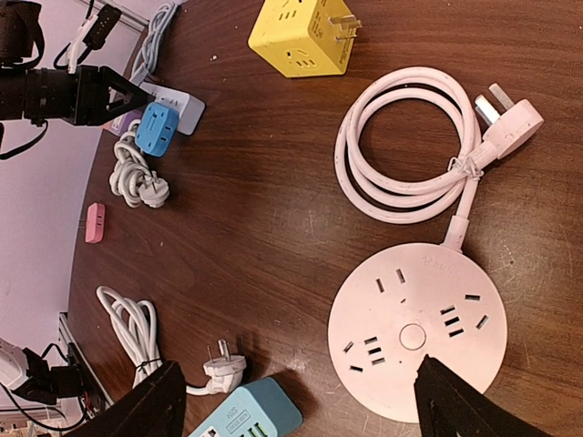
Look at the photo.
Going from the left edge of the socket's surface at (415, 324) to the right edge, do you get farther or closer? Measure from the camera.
Closer

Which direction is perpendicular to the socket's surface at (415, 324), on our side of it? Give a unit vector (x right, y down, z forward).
(-0.57, -0.17, -0.81)

